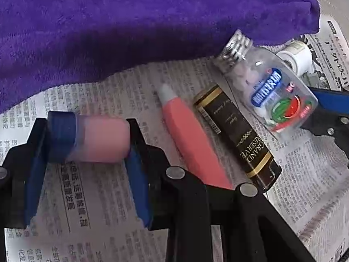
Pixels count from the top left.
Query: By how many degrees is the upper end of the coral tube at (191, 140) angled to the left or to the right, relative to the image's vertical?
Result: 29 degrees left
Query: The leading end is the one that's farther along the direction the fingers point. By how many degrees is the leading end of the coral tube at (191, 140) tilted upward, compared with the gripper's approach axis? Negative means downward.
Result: 41
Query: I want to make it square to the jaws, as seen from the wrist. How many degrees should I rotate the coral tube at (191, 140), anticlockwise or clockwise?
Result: turn it 33 degrees clockwise
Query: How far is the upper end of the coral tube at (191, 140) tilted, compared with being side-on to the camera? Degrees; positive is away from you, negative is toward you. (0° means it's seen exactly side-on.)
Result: 3
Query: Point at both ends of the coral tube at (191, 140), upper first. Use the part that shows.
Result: (159, 86) and (221, 195)
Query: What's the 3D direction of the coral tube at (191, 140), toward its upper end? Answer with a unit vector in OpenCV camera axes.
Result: x=-0.50, y=-0.86, z=0.11
